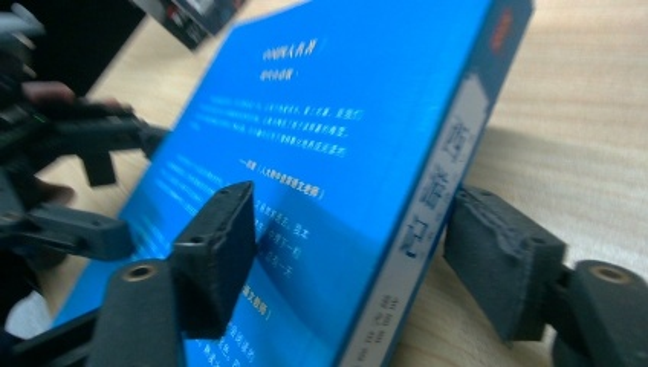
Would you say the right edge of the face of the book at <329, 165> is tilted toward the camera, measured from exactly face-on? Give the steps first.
Normal (right, down, forward): x=-0.59, y=-0.38, z=-0.71
Result: Yep.
